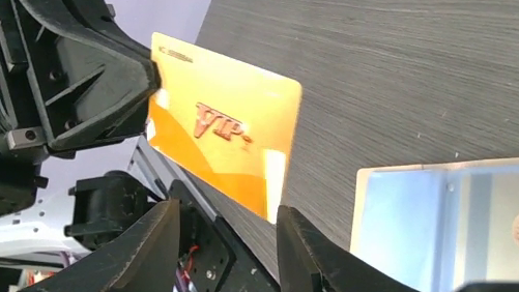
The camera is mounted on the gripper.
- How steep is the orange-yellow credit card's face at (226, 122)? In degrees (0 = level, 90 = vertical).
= 26°
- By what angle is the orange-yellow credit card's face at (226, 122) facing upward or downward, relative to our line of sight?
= down by 7°
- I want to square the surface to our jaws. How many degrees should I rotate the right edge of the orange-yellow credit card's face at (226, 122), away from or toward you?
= turn it away from me by 44°
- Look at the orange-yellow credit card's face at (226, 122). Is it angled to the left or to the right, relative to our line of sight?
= left
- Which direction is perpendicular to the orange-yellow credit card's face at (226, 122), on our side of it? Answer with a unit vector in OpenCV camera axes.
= [-0.65, 0.12, -0.75]
